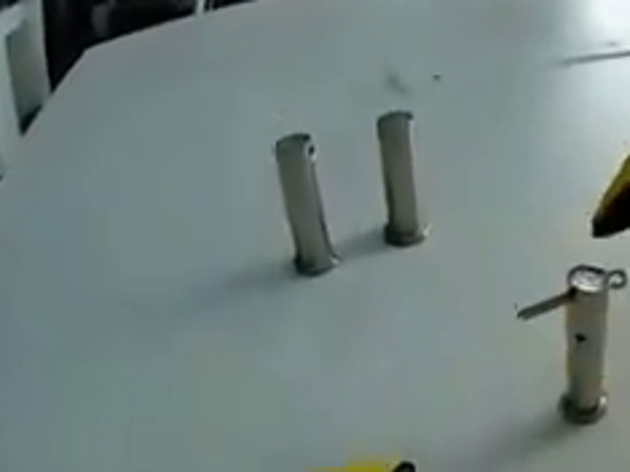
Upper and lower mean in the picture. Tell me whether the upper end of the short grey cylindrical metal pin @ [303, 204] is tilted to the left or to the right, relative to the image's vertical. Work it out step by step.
Ends: upper [292, 134]; lower [319, 274]
Result: To the left.
